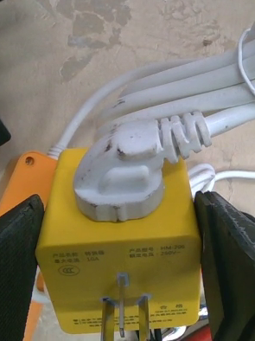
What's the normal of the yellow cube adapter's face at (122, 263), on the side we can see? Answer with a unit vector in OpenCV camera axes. (0.04, 0.56, -0.83)
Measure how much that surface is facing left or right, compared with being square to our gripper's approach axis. right by 5 degrees
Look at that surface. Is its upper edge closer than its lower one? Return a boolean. true
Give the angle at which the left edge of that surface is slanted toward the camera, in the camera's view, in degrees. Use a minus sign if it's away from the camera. 3
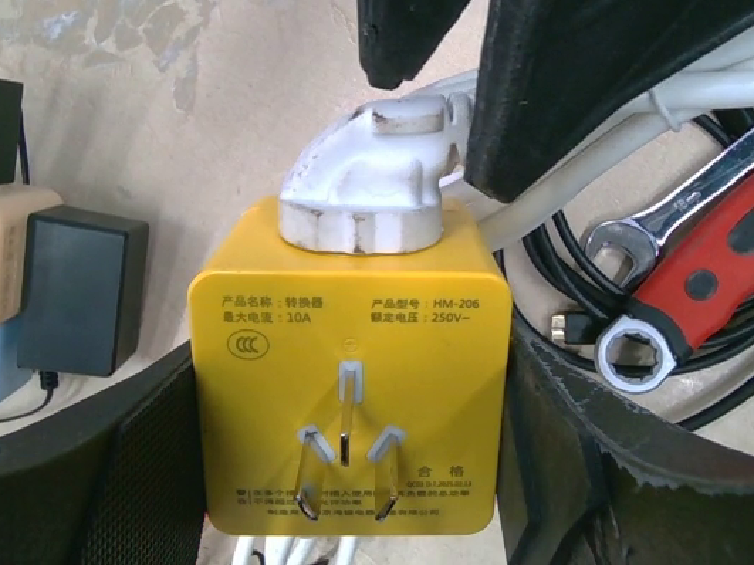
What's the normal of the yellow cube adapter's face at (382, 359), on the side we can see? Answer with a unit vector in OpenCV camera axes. (0.01, 0.36, -0.93)
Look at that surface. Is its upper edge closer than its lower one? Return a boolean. true
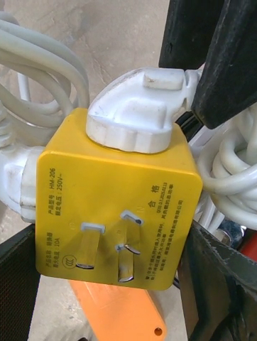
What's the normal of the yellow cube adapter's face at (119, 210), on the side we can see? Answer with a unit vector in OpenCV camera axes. (-0.02, 0.45, -0.89)
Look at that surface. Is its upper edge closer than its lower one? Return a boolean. true
